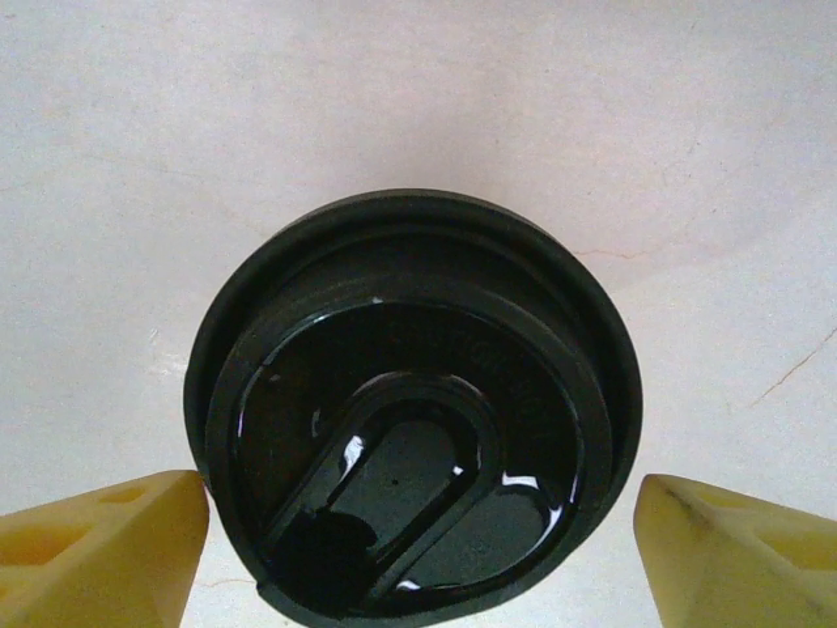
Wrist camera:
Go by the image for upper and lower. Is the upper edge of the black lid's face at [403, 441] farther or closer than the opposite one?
Closer.

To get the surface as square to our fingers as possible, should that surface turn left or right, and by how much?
0 degrees.

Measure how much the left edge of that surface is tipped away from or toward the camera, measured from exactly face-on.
Away by 2 degrees.

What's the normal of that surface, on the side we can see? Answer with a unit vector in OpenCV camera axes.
(-0.01, 0.29, -0.96)

